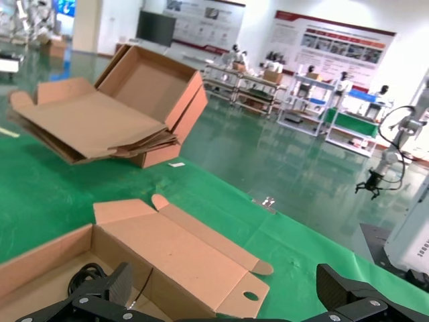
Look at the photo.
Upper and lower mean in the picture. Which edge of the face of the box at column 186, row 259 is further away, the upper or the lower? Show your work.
Normal (right, down, forward): (0.39, -0.91, -0.11)
Result: Upper

